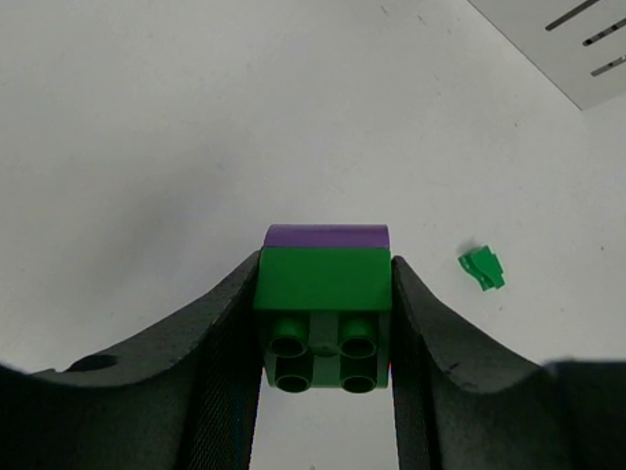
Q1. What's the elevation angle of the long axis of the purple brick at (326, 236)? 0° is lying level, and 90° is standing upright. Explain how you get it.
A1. Ends: left (264, 236); right (388, 236)
Axis, right to left (right, down, forward): (-0.99, 0.00, 0.11)
Up: (0.42, -0.19, -0.89)
Result: 31°.

